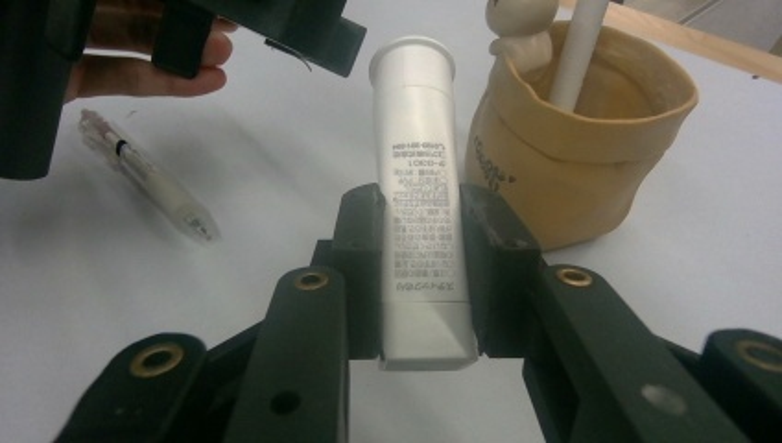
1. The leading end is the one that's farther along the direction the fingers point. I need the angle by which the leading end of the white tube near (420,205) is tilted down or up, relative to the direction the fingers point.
50° up
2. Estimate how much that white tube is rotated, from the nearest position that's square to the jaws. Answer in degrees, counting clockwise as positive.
-3
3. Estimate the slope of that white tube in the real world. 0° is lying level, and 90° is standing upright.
17°
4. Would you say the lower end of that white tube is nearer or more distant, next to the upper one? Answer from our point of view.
Nearer
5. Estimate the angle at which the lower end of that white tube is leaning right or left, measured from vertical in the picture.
4° right
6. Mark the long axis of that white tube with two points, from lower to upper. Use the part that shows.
(432,369) and (406,37)
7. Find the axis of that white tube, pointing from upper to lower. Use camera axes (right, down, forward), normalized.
x=0.04, y=0.92, z=-0.40
